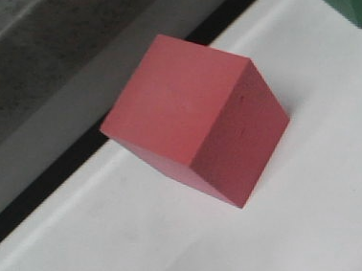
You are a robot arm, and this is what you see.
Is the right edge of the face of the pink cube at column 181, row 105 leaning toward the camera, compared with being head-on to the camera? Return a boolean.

True

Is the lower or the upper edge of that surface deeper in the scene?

The upper edge.

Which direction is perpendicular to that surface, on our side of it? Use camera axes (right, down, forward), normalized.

(-0.52, -0.43, -0.74)

